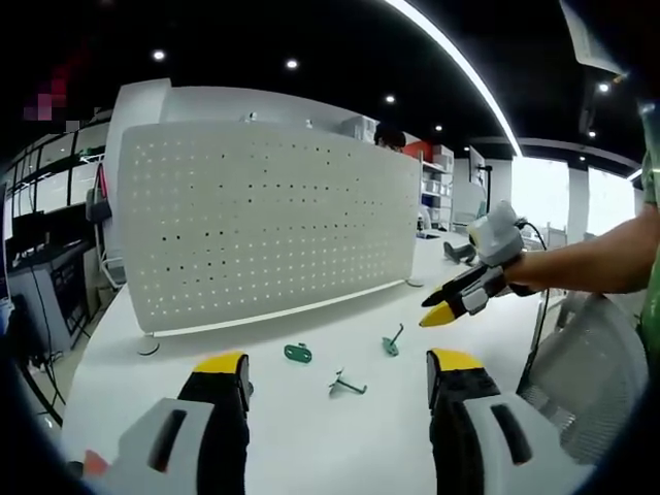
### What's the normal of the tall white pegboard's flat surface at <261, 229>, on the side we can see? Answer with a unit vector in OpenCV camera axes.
(0.54, 0.20, -0.82)

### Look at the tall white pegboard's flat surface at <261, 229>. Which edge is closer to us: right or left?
left

